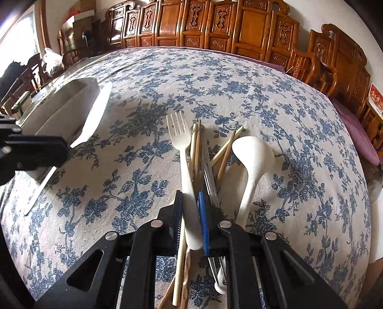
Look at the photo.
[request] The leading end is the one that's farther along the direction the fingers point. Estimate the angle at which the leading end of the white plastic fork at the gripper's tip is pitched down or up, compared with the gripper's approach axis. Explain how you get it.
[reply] Ends: upper (x=178, y=112); lower (x=196, y=250)
Axis, lower to upper (right, down, forward): [-0.13, -0.70, 0.70]
Fingers: [-0.01, -0.22, 0.97]
Result: 32 degrees up
